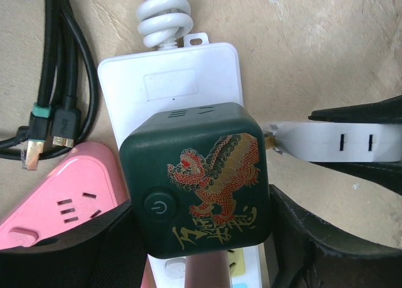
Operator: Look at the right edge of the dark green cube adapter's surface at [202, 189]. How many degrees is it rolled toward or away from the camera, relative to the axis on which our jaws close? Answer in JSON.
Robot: {"direction": "away", "degrees": 3}
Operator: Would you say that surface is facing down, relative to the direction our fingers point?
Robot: no
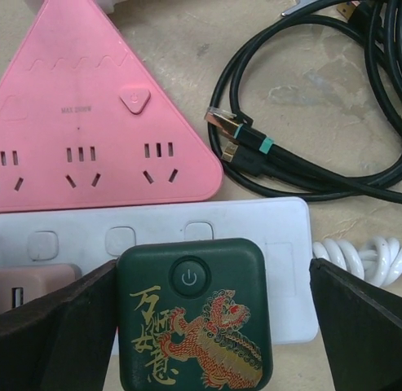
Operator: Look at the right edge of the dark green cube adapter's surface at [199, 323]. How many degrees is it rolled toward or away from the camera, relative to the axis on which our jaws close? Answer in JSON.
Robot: {"direction": "none", "degrees": 0}
